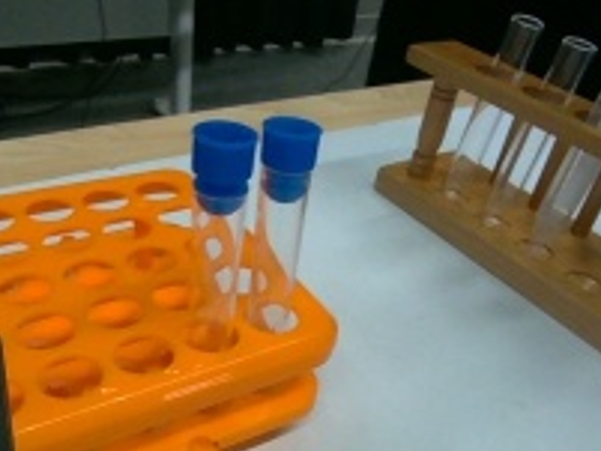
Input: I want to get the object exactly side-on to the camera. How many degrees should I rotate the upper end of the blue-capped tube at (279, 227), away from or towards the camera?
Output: Turn it away from the camera by 31°
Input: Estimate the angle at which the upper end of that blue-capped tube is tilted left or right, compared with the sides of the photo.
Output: Right by 8°
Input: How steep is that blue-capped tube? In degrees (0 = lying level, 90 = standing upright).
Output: 89°
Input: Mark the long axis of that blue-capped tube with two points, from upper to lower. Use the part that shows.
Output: (293, 119) and (265, 330)
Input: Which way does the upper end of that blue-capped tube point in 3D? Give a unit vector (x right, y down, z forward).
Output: [0.13, -0.86, -0.50]
